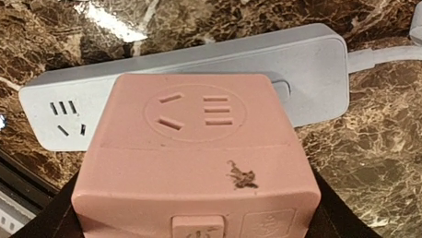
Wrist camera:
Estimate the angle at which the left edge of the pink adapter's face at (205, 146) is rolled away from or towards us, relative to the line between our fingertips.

2° towards

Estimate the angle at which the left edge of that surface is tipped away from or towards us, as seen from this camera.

3° towards

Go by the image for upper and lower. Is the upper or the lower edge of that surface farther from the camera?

upper

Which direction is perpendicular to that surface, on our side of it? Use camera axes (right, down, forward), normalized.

[0.05, -0.79, -0.60]

